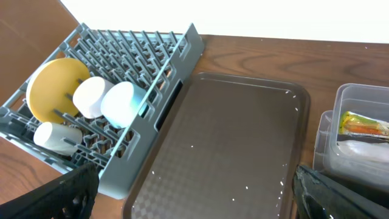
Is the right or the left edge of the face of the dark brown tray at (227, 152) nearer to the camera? Right
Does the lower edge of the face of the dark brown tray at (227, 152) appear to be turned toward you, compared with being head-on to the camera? Yes
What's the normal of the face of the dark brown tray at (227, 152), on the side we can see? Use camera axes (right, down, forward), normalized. x=-0.29, y=-0.51, z=-0.81
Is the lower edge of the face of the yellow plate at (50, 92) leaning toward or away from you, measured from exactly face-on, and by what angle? 12 degrees away
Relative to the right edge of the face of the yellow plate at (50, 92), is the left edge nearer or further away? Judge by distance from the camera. Nearer
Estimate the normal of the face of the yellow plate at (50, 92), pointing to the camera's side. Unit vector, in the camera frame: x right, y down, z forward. x=0.92, y=0.22, z=-0.32
